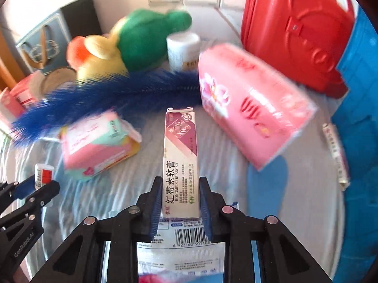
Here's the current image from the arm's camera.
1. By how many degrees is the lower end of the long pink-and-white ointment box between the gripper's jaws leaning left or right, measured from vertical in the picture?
0 degrees
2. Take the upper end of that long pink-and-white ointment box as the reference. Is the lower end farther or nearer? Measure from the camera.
nearer
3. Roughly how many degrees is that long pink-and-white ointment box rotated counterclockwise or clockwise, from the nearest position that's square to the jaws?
0 degrees
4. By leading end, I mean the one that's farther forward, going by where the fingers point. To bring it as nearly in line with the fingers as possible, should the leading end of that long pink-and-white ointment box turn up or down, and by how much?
turn it down by 52 degrees
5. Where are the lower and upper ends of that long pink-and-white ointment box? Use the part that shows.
[179, 218] and [180, 107]
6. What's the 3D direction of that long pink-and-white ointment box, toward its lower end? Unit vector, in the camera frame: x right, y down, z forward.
(0.02, 0.92, -0.40)
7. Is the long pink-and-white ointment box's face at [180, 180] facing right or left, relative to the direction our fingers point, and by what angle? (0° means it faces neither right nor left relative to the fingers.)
left by 2 degrees
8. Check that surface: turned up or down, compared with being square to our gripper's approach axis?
up
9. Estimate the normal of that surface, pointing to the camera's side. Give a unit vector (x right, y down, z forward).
(0.03, -0.38, -0.92)
